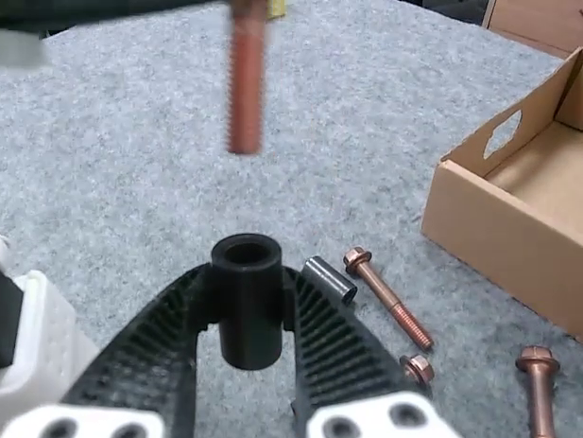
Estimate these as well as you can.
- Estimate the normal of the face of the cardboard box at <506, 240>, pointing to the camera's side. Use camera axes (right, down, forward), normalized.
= (-0.76, 0.52, -0.39)
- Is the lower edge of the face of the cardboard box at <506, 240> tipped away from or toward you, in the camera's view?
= Away from me.
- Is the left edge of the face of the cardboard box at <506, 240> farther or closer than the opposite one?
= Farther.
